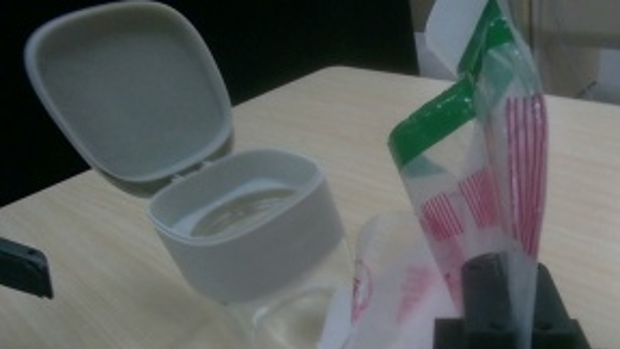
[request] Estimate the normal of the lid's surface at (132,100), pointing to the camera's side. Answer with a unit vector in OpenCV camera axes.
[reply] x=0.63, y=0.20, z=-0.75
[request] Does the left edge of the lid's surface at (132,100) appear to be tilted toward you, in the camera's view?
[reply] yes
